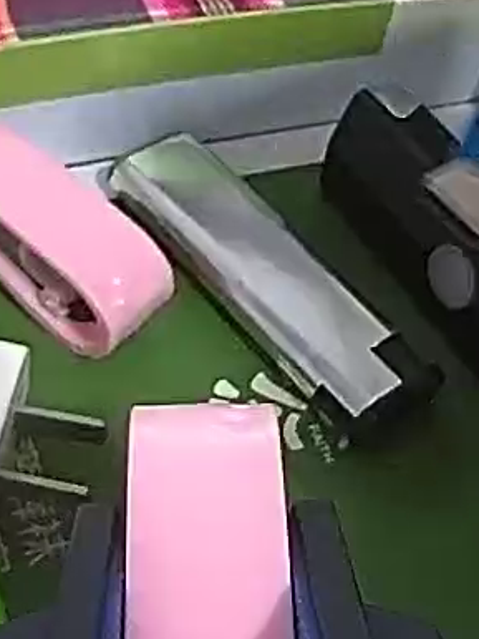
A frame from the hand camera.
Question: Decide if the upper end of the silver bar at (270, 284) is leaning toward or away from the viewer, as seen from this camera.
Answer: Away from the viewer

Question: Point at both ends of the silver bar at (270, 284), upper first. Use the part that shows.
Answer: (138, 142) and (402, 428)

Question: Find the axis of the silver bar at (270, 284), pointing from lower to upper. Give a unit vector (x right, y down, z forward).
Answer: (-0.60, -0.68, 0.41)

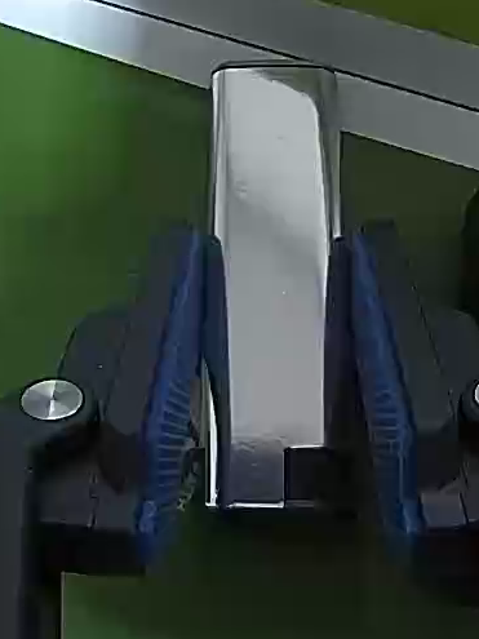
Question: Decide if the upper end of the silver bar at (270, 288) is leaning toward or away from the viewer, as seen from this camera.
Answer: Away from the viewer

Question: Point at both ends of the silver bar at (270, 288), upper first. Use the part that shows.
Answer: (276, 65) and (264, 509)

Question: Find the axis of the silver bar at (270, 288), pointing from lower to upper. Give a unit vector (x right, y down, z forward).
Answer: (0.04, -0.97, 0.24)

